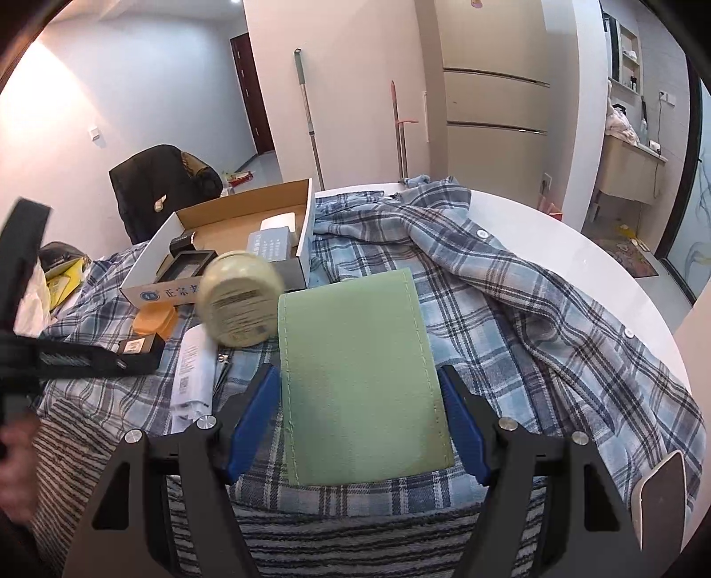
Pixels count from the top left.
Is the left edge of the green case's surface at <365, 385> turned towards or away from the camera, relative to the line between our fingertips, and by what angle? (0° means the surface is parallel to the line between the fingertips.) 11 degrees away
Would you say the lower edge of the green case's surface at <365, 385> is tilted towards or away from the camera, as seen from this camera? Towards
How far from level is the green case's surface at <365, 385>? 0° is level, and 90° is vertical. 17 degrees
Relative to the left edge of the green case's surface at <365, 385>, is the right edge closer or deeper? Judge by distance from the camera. Closer
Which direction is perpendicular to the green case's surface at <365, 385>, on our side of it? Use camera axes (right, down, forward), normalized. (-0.18, -0.51, -0.84)
